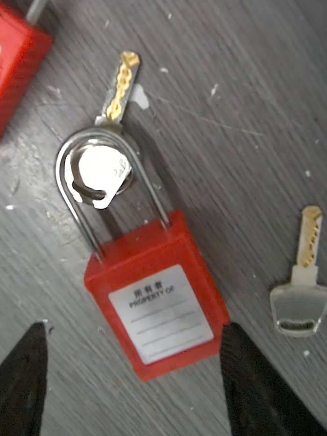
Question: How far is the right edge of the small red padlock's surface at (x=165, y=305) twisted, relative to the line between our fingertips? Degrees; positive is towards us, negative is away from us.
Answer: 3

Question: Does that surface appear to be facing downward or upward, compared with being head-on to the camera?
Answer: downward

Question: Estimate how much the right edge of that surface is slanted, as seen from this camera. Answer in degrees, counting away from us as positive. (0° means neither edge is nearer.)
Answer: 2

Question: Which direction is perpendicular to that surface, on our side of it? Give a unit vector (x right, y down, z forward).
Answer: (0.03, 0.41, -0.91)

